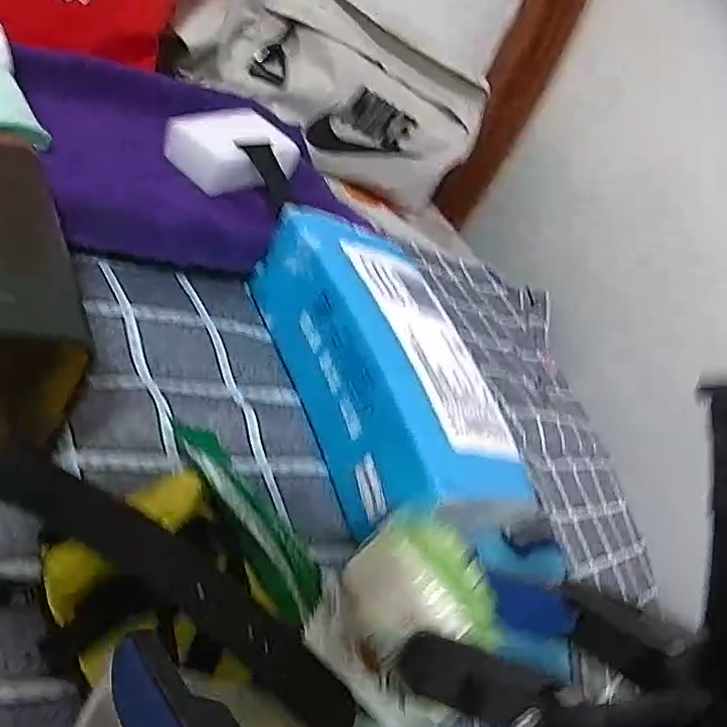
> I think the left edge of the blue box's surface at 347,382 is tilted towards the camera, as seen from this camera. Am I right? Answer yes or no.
No
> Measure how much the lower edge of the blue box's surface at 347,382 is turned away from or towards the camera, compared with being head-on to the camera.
Towards by 4°
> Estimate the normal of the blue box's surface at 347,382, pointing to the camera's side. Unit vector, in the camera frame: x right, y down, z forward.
x=-0.73, y=-0.06, z=-0.68
